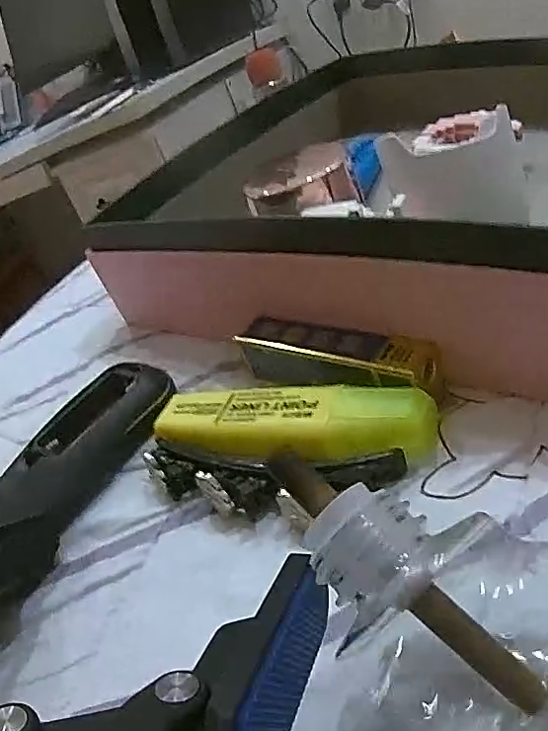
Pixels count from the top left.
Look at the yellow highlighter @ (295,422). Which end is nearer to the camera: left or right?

The right end.

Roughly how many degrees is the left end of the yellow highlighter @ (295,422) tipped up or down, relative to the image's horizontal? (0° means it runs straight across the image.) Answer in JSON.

{"direction": "down", "degrees": 2}

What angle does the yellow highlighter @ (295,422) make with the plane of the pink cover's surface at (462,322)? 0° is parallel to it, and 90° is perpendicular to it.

17°.

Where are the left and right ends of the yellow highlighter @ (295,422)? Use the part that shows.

(154,426) and (438,418)

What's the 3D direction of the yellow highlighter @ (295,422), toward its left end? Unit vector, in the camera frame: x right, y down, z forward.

(-0.85, 0.06, 0.53)

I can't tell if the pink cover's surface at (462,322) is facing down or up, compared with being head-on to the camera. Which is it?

Down.

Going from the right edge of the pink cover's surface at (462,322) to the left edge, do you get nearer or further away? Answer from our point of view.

Further away.

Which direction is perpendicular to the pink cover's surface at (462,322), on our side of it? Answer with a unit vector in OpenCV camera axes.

(-0.60, 0.63, -0.49)

